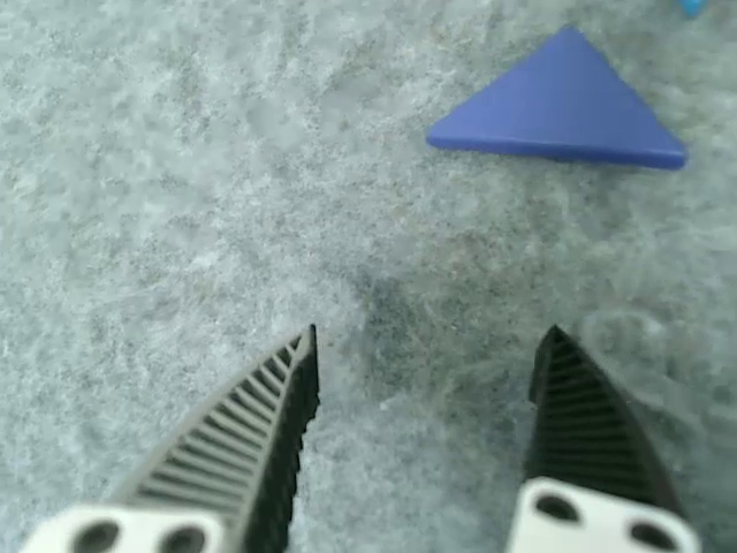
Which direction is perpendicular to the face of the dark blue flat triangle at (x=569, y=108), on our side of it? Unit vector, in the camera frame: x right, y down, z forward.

[-0.31, -0.12, -0.94]

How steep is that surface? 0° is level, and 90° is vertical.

1 degree.

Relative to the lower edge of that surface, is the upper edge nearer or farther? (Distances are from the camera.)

Farther.

